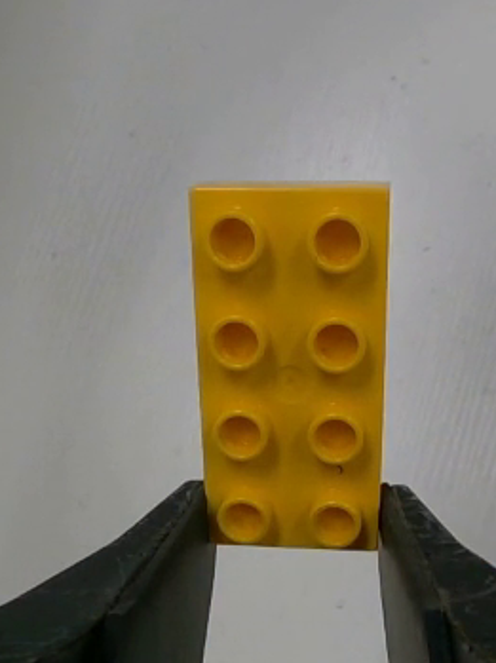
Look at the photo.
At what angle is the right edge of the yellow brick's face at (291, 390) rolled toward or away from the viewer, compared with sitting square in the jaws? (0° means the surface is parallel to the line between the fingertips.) 3° toward.
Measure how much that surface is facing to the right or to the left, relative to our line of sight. 6° left.
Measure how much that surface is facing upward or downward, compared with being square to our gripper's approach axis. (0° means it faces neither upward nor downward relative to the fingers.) 31° up.
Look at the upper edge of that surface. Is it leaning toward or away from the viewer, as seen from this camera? Toward.
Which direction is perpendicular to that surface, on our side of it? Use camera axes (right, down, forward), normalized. [-0.15, 0.23, -0.96]
